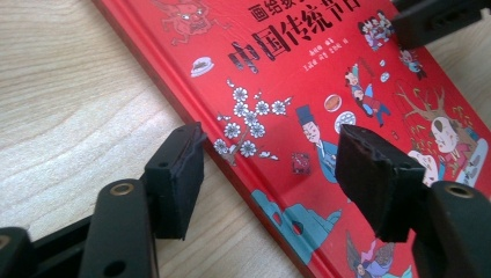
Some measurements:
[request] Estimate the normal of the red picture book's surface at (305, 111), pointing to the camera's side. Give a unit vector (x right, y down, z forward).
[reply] (0.35, -0.27, -0.90)
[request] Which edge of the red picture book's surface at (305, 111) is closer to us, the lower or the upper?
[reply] lower
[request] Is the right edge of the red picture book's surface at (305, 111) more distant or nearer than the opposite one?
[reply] more distant
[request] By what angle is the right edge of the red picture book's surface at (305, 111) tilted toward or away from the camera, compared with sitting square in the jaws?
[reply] away by 20 deg
